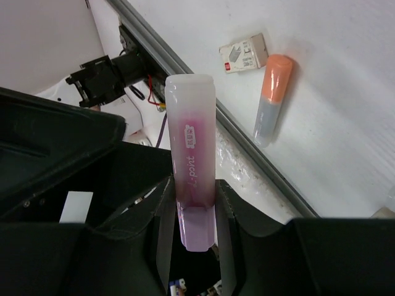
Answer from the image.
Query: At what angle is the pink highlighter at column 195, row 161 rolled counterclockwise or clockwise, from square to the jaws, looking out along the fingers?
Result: 0 degrees.
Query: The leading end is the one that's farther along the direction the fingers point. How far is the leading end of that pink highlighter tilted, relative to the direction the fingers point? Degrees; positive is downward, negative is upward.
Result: -70
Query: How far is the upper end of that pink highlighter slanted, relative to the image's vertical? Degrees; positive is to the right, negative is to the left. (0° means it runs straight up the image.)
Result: -2
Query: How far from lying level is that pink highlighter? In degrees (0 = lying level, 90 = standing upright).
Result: 13 degrees.
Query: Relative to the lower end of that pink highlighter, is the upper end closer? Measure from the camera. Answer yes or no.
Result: Yes.
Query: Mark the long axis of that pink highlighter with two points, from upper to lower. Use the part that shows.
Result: column 192, row 74 and column 197, row 251
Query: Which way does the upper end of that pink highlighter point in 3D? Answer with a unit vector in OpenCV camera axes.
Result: (-0.02, -0.87, -0.49)
